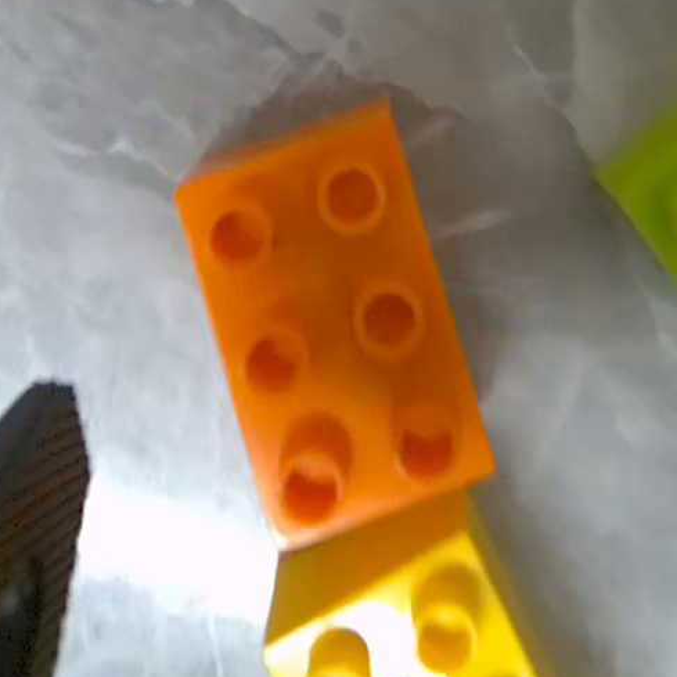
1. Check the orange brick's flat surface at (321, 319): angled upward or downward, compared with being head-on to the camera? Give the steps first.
Normal (right, down, forward): [0.00, 0.33, -0.94]
Result: downward
